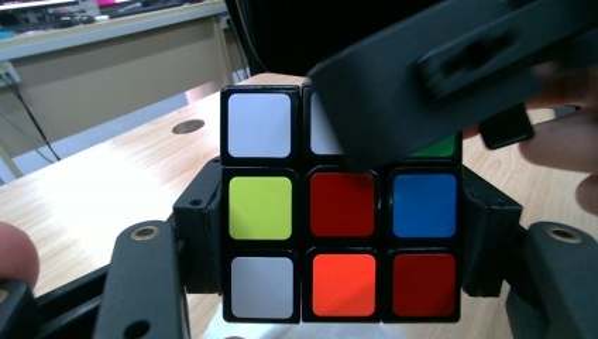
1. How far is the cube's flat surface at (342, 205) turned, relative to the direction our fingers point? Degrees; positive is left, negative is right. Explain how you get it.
Normal (right, down, forward): x=-0.06, y=0.06, z=-1.00
Fingers: x=0.00, y=-0.30, z=0.95
Result: 3
